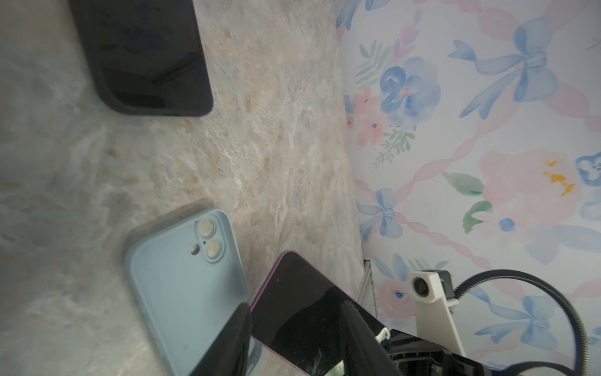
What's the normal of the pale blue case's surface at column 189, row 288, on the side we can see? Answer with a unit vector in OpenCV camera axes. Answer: x=0.88, y=-0.06, z=-0.48
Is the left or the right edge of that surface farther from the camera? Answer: the right edge
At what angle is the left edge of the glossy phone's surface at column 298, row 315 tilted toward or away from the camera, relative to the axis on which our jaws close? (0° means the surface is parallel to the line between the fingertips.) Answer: toward the camera by 23°
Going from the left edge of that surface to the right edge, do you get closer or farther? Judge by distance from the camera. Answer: farther
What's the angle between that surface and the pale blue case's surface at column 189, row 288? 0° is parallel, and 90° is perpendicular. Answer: 36°
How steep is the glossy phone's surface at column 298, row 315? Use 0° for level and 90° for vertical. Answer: 36°
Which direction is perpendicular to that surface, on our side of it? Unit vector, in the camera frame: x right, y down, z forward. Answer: x=0.42, y=-0.19, z=-0.89
